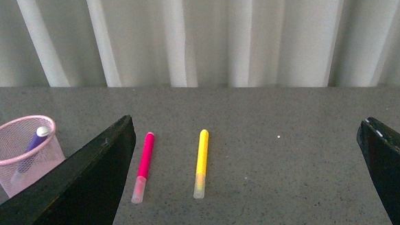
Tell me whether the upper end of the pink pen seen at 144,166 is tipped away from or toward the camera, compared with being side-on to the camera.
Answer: Away from the camera
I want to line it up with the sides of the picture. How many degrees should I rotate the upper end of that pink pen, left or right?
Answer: Turn it left by 12°
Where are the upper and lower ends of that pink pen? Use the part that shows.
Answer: 151,132 and 136,203
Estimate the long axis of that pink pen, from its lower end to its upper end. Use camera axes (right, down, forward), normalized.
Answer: (0.01, -0.67, 0.74)
